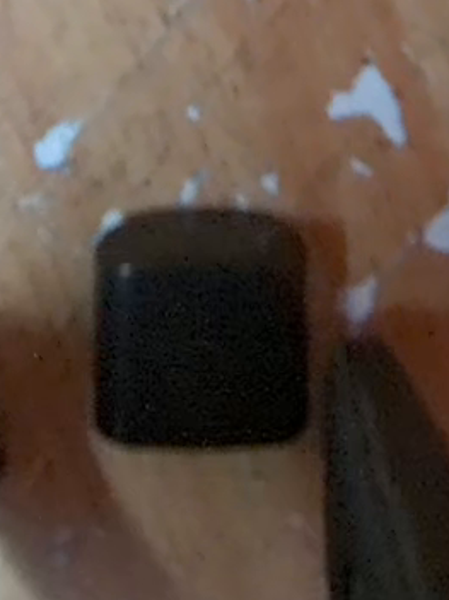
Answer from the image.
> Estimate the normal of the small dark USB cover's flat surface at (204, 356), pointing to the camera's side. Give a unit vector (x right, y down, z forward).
x=0.02, y=0.50, z=-0.86
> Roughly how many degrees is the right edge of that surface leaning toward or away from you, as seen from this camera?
away by 1 deg
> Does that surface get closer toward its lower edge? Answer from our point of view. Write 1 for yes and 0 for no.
0
